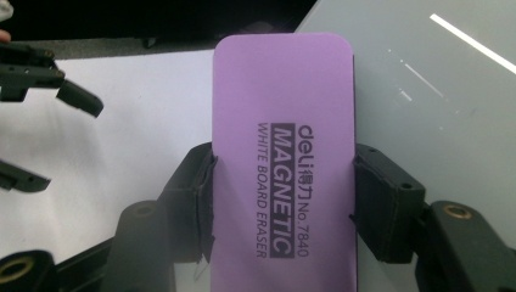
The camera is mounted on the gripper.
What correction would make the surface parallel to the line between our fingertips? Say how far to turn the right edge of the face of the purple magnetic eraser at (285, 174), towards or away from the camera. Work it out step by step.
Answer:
Normal (right, down, forward): x=-0.10, y=-0.02, z=-1.00
Line between the fingertips: x=1.00, y=0.01, z=0.01
Result: Turn it 6° away from the camera
